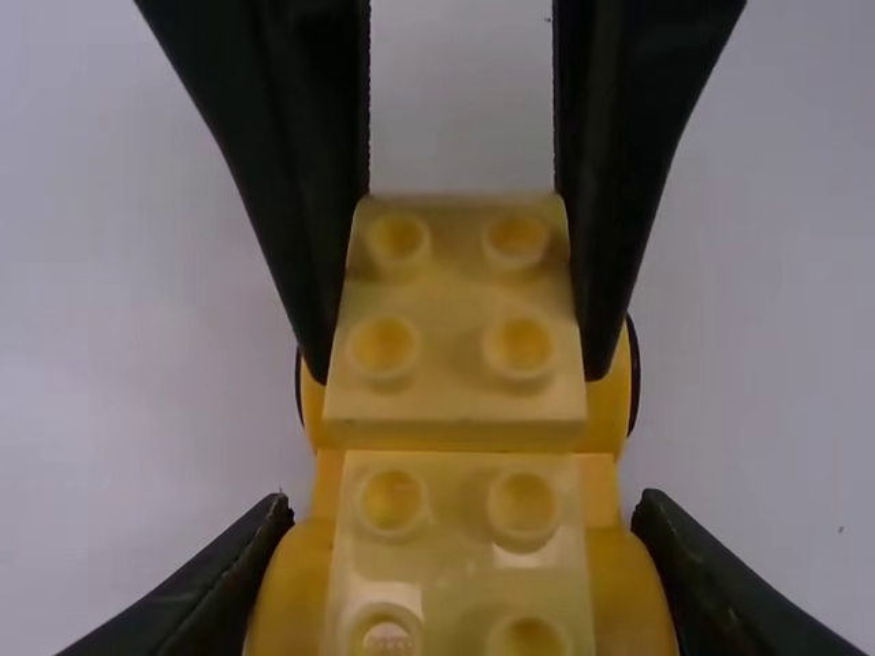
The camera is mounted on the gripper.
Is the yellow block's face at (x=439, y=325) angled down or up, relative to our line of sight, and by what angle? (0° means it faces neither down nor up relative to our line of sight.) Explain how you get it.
Normal (right, down, forward): [-0.07, -0.39, -0.92]
Result: 23 deg up
